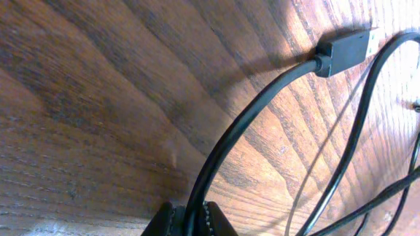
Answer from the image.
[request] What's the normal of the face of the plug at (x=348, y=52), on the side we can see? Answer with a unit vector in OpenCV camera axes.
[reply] x=0.60, y=0.34, z=-0.72
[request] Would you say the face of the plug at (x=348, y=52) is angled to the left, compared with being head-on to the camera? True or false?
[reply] false
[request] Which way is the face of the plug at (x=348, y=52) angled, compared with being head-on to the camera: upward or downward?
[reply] down
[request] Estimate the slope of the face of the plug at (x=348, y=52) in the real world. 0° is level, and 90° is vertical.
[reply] 4°
